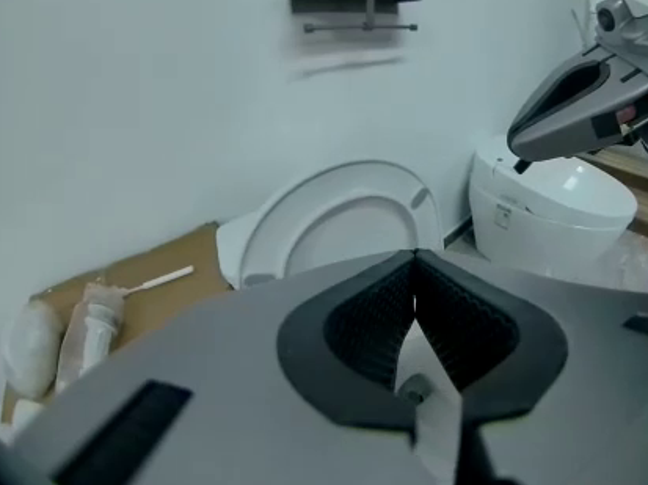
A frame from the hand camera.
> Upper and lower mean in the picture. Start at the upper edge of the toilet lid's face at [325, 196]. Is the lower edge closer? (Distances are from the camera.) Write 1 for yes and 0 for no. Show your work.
Normal (right, down, forward): [0.33, 0.47, -0.82]
Result: 0
